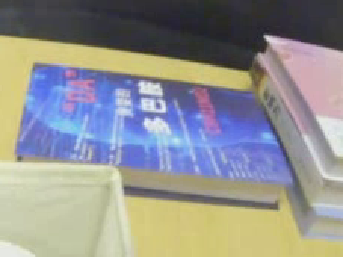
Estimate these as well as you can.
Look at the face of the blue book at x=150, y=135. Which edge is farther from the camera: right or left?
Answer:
the right edge
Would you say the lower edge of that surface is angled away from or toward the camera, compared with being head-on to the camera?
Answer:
toward the camera
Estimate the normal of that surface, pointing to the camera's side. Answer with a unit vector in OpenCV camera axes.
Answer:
x=0.25, y=-0.76, z=-0.60
